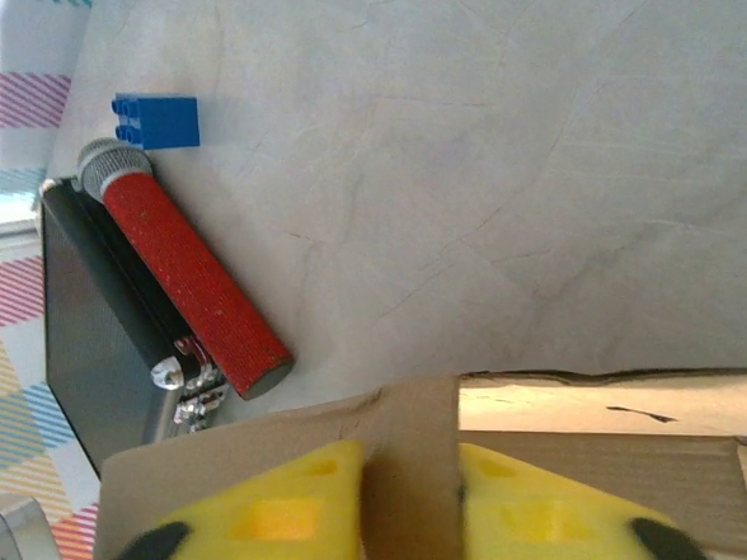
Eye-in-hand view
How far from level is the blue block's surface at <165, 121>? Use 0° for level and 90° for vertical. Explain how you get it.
Normal (right, down, forward): x=0.74, y=0.32, z=-0.59
Up: x=-0.68, y=0.26, z=-0.68
Result: 89°

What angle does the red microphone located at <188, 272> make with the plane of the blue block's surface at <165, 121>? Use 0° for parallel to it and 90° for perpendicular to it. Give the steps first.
Ends: lower <272, 387>; upper <92, 141>
Axis, upper to lower (right, down, forward): x=0.63, y=0.72, z=-0.30
Other normal: x=0.74, y=0.32, z=-0.59
Result: 60°

